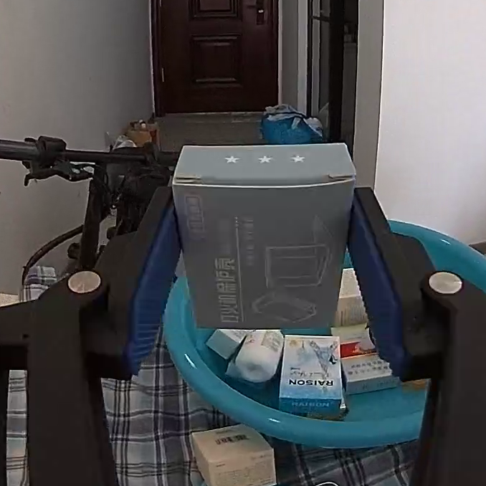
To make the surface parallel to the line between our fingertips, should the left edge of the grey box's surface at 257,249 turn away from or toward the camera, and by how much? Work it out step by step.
Normal (right, down, forward): [-0.03, 0.66, -0.75]
Line between the fingertips: [1.00, 0.01, -0.03]
Result: 0°

